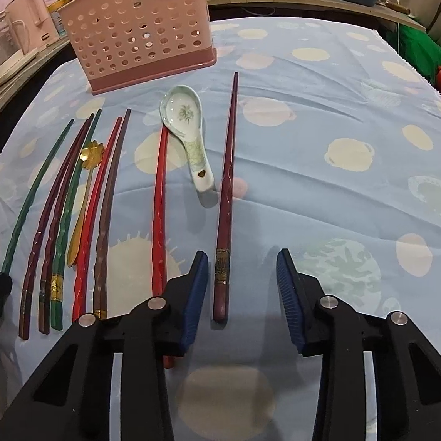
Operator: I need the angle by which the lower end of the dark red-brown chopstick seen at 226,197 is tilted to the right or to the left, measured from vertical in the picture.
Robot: 4 degrees left
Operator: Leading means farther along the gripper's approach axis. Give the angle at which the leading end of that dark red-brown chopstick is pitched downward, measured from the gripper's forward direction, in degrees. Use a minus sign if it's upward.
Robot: -42
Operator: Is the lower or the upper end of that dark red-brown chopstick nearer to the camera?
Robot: lower
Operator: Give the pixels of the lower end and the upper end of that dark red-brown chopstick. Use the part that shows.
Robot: 220,323 and 236,72
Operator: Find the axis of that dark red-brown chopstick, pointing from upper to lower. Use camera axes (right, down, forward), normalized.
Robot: [-0.06, 0.89, -0.46]
